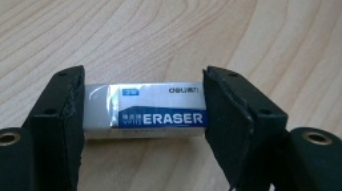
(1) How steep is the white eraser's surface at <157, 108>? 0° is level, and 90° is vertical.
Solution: 4°
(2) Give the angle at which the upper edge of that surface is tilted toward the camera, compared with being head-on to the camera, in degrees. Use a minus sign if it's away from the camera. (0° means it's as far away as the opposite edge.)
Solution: -24
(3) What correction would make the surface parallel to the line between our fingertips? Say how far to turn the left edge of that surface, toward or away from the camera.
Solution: turn it away from the camera by 3°
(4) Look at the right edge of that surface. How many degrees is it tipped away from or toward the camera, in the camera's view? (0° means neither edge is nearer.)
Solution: away by 9°
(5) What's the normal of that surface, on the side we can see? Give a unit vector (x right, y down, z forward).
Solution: (0.19, -0.45, -0.87)
